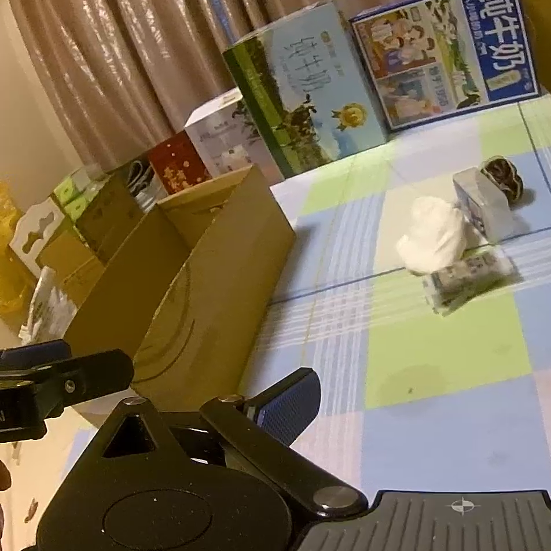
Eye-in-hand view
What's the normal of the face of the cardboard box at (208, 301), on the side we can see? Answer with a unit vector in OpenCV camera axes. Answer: [0.82, -0.15, -0.56]
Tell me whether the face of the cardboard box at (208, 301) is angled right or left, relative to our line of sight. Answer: Right
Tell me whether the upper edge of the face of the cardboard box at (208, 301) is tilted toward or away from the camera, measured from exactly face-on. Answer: Away
